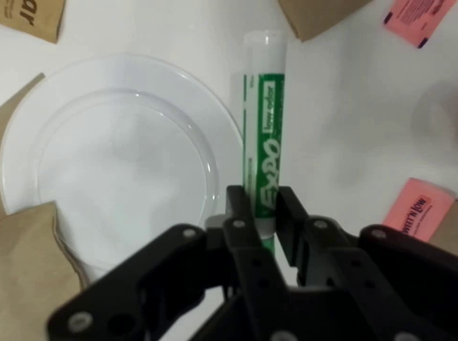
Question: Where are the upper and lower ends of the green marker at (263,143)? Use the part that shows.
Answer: (264,30) and (261,251)

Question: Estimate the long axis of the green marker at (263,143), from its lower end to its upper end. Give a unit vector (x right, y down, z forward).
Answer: [-0.01, -0.97, -0.22]

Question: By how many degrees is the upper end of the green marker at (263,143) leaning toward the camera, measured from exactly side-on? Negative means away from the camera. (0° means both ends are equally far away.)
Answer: 9

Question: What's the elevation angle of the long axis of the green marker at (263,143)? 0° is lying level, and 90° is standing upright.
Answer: 1°.

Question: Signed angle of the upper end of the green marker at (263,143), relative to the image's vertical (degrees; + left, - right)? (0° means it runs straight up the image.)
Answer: -1

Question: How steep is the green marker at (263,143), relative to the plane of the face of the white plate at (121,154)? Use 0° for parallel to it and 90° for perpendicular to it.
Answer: 0°.

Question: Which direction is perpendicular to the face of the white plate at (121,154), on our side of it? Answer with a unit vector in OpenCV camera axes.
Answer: [0.11, 0.22, -0.97]

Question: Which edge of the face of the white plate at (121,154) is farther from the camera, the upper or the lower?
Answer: Lower.

